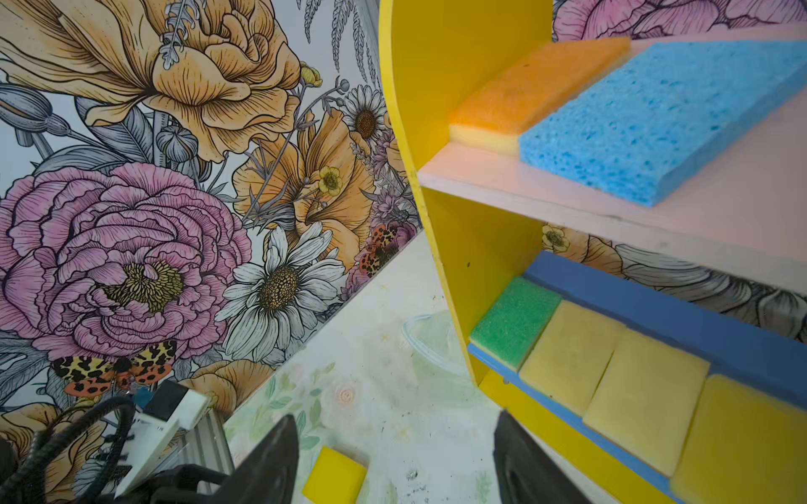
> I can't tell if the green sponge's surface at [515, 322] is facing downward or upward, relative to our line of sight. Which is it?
up
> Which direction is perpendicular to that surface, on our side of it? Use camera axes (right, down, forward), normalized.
[-0.30, -0.68, -0.67]
